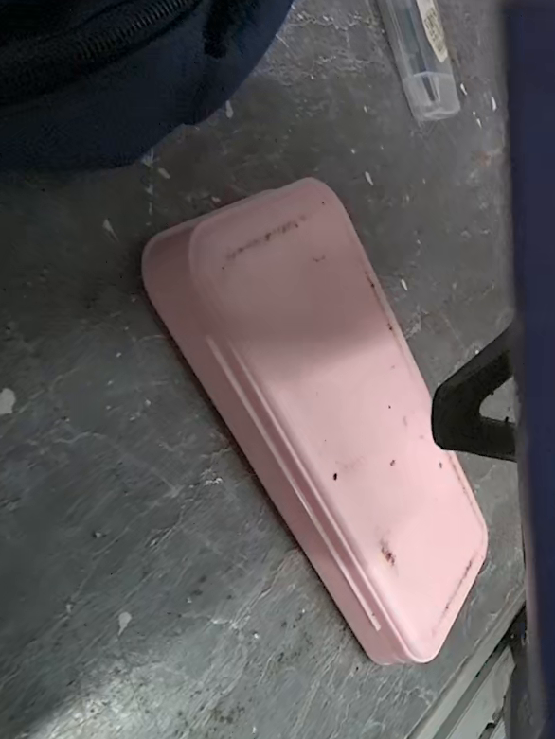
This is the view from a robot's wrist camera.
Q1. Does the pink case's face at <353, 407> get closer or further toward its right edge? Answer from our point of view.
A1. Further.

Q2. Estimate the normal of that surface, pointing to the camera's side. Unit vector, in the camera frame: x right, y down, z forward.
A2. x=0.64, y=-0.16, z=-0.75

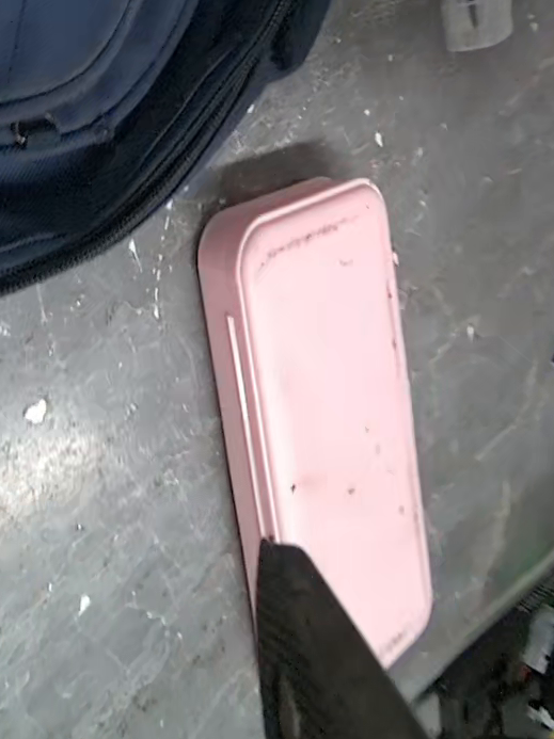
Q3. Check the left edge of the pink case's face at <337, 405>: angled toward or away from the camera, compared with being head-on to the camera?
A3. Toward.

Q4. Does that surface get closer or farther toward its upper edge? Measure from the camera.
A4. Closer.

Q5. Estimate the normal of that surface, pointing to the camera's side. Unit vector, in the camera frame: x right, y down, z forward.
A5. x=0.71, y=0.19, z=-0.68

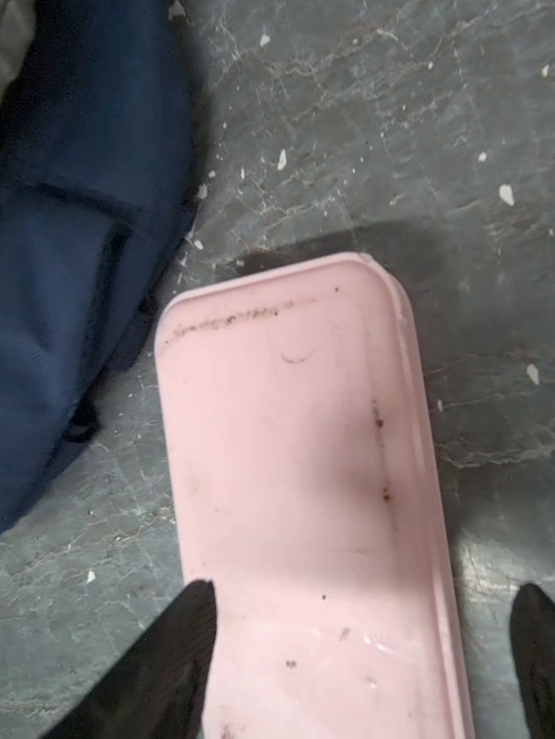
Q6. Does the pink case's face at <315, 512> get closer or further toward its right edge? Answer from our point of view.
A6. Closer.

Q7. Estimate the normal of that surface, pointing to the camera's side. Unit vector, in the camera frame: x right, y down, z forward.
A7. x=-0.45, y=0.04, z=-0.89

